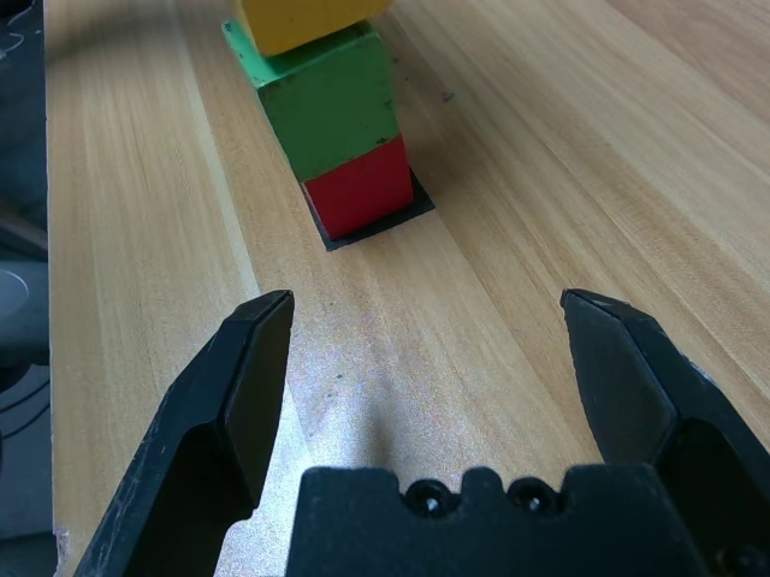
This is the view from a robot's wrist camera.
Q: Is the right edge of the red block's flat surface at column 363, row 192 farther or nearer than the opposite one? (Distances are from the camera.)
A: farther
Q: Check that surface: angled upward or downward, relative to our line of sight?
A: downward
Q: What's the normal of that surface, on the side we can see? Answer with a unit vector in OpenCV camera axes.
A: [0.40, 0.75, -0.53]
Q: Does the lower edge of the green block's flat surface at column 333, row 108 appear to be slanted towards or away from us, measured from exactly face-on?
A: away from us
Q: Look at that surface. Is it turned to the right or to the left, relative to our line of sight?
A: to the right
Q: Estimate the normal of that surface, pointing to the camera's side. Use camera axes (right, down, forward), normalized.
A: [0.41, 0.75, -0.52]
